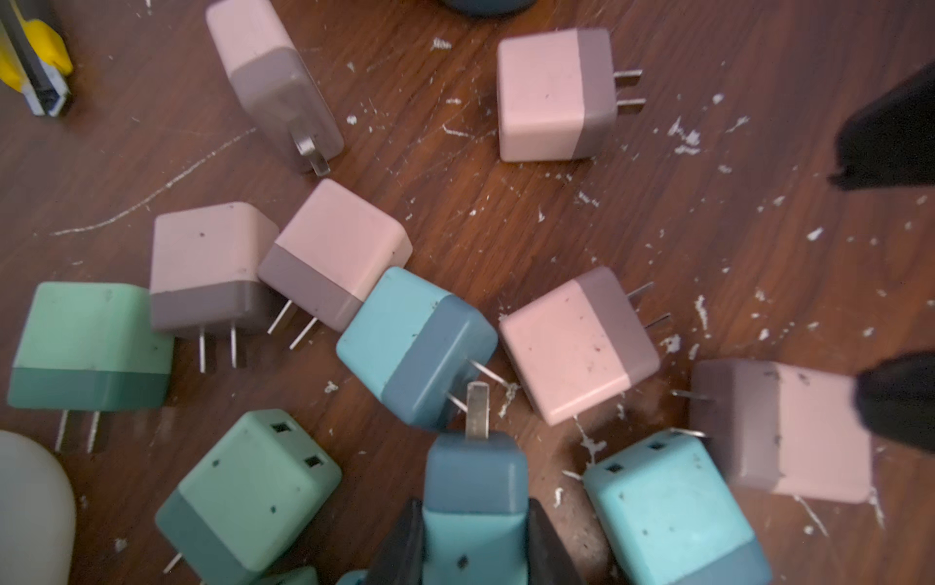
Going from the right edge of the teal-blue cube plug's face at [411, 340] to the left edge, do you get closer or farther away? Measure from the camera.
Farther away
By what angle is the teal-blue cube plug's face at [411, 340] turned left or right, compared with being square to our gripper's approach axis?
5° left
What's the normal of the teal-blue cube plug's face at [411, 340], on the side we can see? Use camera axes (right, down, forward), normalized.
[-0.07, -0.21, -0.98]
